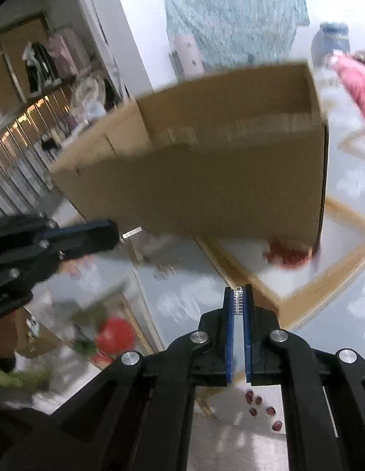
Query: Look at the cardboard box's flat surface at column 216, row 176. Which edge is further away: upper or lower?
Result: lower
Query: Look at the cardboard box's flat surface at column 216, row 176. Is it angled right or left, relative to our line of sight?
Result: left
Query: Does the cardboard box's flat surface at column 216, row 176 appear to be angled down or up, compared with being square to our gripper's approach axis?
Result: down
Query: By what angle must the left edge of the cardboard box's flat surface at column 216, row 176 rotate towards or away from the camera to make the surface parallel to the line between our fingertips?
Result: turn it 13° towards the camera
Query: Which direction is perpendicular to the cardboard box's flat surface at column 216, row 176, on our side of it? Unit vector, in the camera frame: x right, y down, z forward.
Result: (-0.35, 0.81, -0.47)
